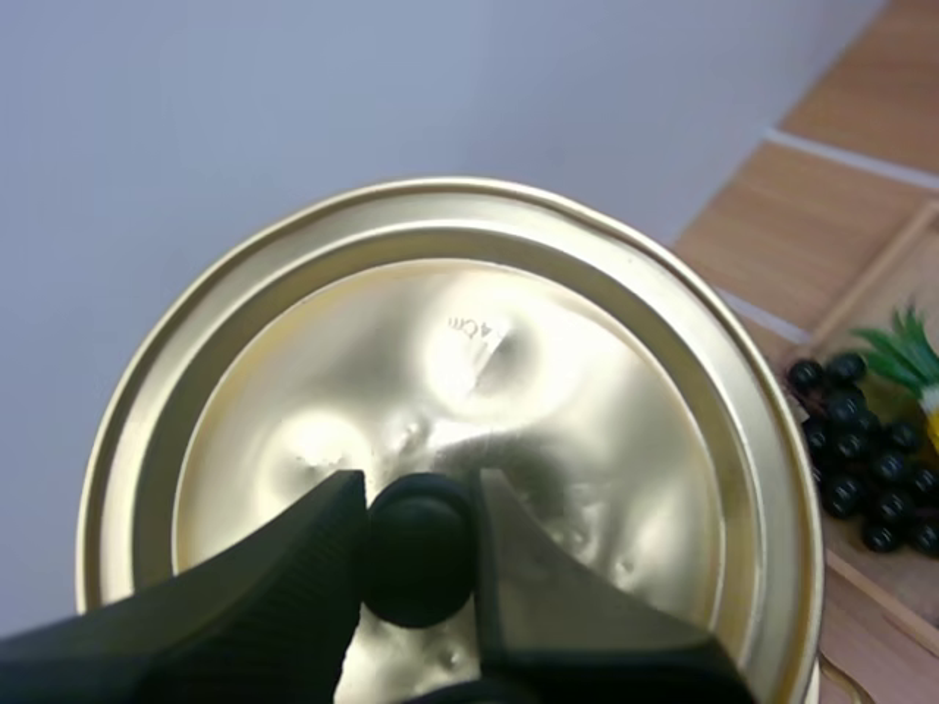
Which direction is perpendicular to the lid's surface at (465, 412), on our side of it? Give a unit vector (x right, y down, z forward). x=-0.12, y=-0.11, z=-0.99
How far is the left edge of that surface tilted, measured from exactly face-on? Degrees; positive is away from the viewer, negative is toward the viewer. 7
